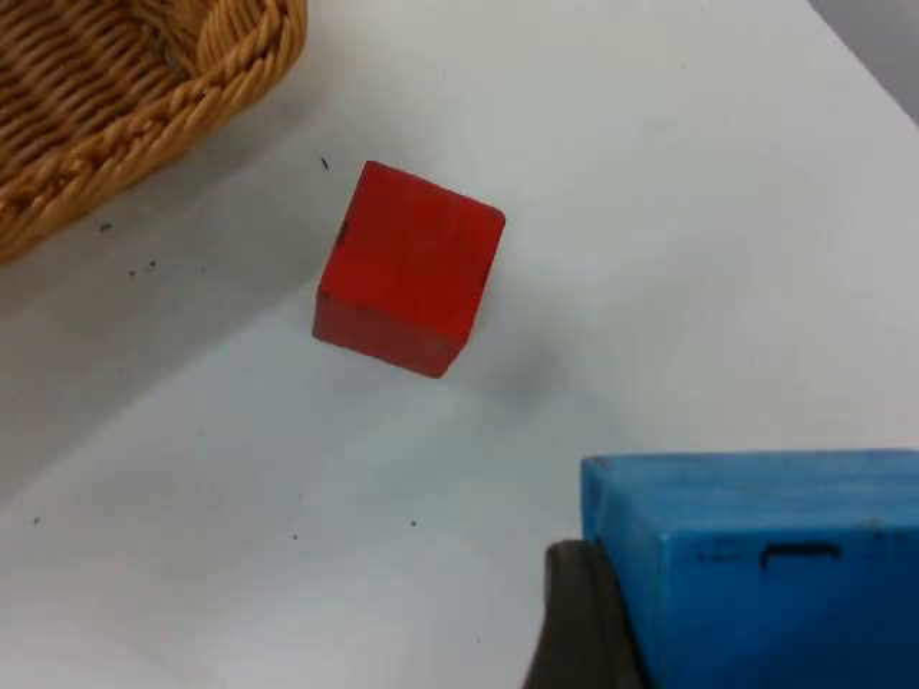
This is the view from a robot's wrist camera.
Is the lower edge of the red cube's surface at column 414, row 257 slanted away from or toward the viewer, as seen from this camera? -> Toward
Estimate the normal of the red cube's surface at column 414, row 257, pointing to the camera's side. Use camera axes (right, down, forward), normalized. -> [0.22, -0.28, -0.94]
